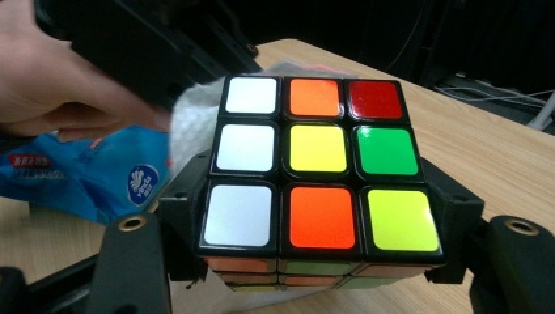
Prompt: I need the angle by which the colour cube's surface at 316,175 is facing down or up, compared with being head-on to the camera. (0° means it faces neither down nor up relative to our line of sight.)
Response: 25 deg up

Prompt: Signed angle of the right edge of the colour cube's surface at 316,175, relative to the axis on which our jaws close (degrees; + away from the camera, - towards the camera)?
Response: -1

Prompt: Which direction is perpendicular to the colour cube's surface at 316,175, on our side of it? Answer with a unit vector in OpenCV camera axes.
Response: x=-0.01, y=-0.48, z=-0.88

